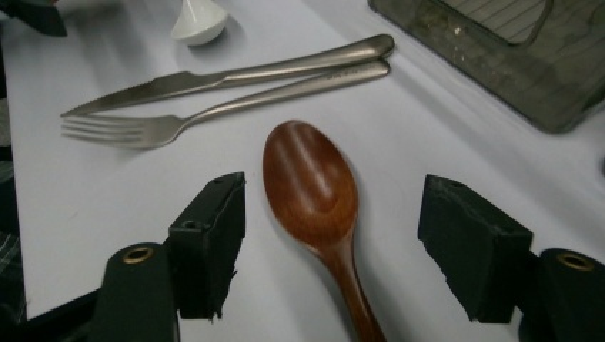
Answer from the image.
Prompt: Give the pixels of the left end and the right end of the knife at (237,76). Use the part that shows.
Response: (58,108) and (393,49)

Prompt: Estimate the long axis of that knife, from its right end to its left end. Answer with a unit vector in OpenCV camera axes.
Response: (-0.98, 0.12, 0.15)

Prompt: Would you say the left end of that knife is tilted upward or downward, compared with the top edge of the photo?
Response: Down.

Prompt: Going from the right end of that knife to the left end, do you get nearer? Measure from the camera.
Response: No.

